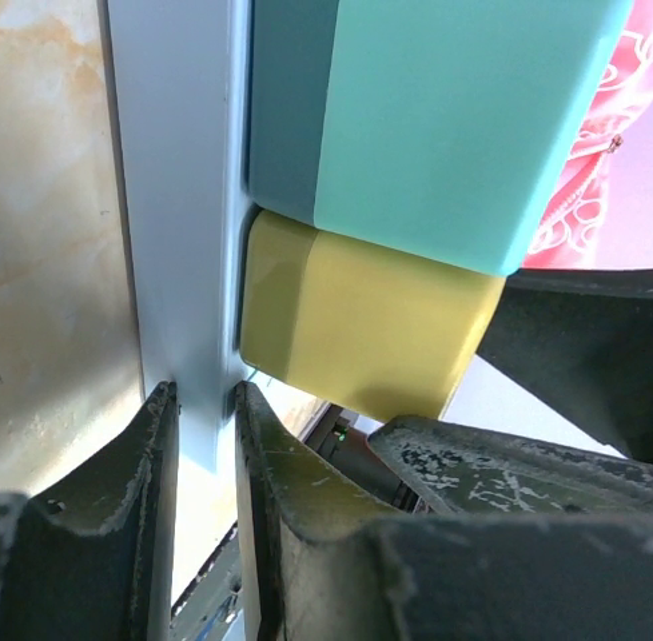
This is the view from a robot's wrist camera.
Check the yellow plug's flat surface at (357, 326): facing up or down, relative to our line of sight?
down
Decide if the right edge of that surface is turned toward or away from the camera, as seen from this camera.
toward
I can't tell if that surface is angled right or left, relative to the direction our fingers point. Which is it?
left
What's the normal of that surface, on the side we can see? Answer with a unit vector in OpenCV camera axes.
[-0.33, 0.58, -0.74]
